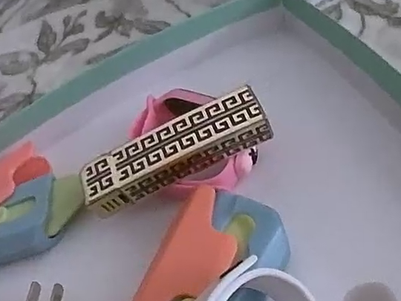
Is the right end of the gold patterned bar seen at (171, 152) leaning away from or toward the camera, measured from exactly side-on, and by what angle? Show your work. Ends: right (264, 110); left (81, 198)
Axis, left to right (right, down, forward): (0.90, -0.43, -0.09)
Result: 9 deg toward the camera
